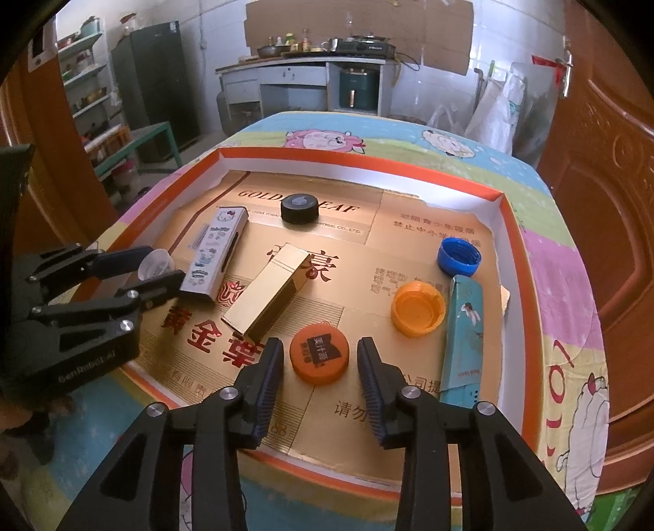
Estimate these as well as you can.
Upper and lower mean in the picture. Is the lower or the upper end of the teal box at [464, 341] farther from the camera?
Upper
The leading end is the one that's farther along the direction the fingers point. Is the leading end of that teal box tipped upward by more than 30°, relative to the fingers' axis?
Yes
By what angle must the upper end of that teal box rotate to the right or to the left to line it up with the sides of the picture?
Turn it 5° left
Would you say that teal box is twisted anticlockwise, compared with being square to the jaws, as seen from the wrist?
No
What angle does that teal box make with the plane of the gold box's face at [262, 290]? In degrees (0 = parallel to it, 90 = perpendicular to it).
1°
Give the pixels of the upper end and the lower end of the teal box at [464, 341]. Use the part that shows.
[467, 275] and [455, 406]
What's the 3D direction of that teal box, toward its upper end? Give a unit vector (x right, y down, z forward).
(0.32, -0.77, 0.56)
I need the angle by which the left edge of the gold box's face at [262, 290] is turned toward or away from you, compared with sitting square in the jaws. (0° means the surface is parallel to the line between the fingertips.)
3° away
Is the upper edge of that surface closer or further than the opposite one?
Further
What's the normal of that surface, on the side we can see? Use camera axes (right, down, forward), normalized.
(-0.04, -0.58, -0.81)
